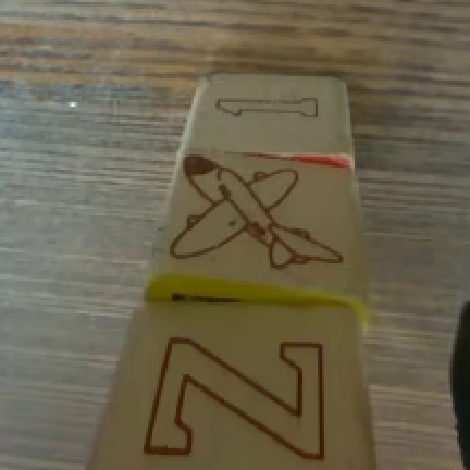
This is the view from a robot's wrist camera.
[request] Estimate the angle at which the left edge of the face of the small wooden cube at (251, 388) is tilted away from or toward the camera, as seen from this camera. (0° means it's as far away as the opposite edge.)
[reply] 1° away from the camera
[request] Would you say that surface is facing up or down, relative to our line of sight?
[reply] up
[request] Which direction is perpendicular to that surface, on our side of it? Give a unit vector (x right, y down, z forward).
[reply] (-0.03, -0.76, -0.65)
